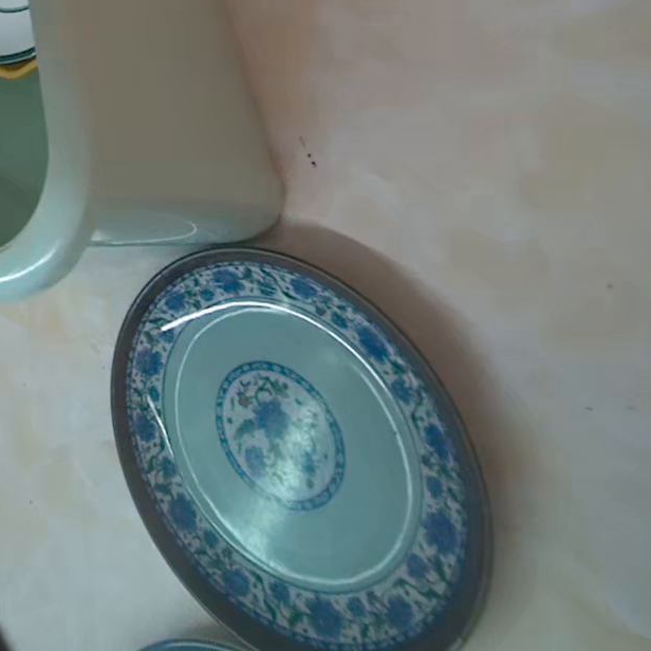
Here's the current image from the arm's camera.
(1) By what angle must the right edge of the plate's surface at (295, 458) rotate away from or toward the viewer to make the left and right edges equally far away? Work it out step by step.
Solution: Normal (right, down, forward): x=-0.37, y=0.07, z=-0.93
Result: turn it away from the viewer by 25 deg
